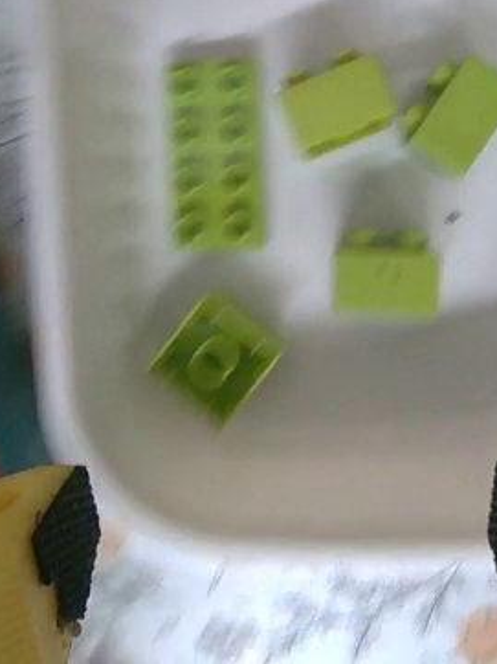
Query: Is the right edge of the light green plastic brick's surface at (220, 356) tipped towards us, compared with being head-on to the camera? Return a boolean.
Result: True
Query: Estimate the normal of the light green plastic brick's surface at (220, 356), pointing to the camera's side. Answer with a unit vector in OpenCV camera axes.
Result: (-0.14, 0.09, -0.99)
